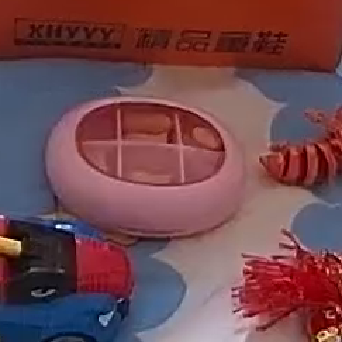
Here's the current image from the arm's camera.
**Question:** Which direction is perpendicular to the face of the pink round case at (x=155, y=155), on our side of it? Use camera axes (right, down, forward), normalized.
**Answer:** [0.14, -0.74, -0.65]

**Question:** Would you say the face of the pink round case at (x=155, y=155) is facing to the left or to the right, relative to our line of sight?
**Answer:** right

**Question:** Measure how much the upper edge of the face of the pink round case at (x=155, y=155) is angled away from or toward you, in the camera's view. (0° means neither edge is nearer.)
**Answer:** away by 50°

